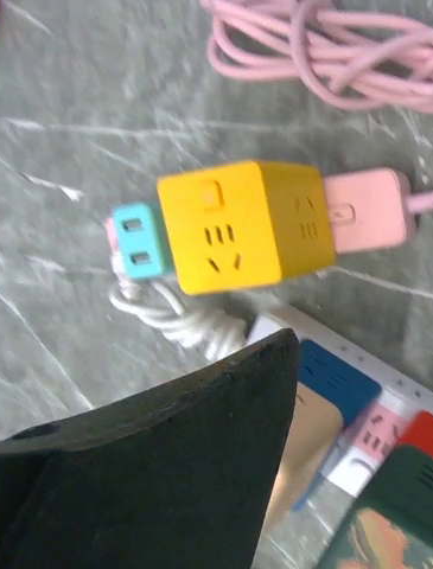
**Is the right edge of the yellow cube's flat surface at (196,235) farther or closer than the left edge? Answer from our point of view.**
closer

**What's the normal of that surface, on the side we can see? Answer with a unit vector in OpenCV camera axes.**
[-0.59, 0.18, -0.79]

